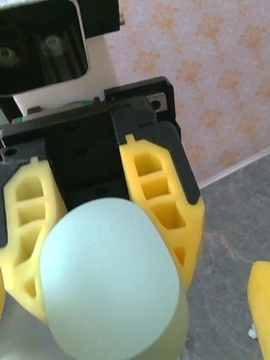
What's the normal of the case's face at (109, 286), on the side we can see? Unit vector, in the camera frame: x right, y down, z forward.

[-0.16, -0.64, -0.75]

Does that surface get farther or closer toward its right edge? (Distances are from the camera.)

closer

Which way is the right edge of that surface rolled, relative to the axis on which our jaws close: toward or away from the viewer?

toward the viewer

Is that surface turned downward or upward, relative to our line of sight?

upward

